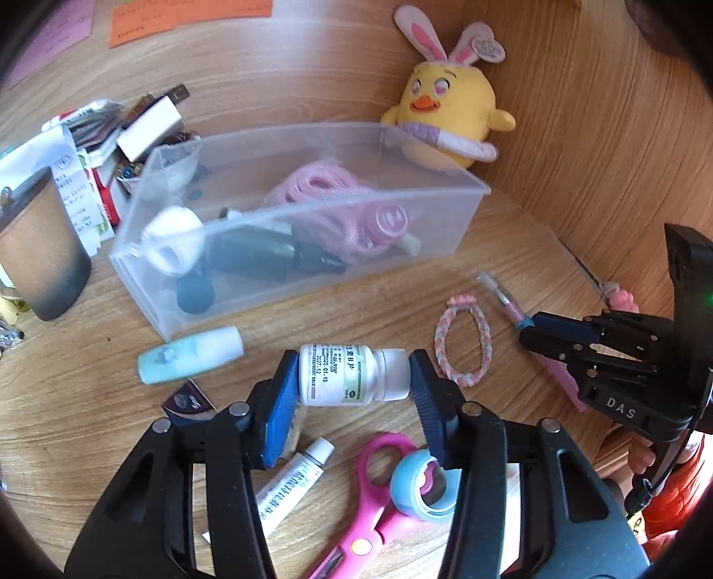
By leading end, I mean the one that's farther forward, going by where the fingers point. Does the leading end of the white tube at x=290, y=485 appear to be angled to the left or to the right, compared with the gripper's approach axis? To the right
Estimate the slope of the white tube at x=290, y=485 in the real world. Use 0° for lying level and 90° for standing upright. 2°
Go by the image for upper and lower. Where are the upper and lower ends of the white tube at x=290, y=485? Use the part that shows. x=327, y=441 and x=253, y=527
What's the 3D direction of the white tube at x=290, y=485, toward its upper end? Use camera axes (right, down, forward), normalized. [0.56, -0.60, 0.57]
